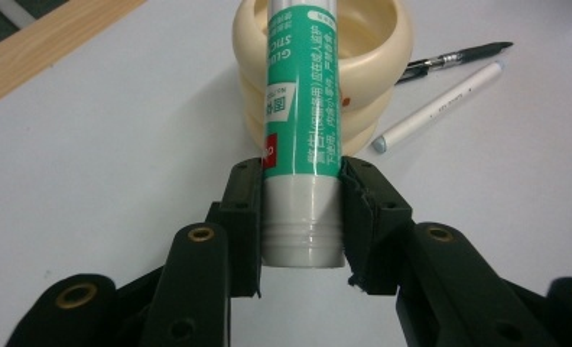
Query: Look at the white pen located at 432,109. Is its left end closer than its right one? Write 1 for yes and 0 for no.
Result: 1
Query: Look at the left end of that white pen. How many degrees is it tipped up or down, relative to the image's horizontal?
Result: down by 33°
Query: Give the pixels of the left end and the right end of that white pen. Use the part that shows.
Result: 374,147 and 502,63
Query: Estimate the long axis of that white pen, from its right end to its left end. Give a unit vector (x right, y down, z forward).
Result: (-0.81, 0.51, -0.29)
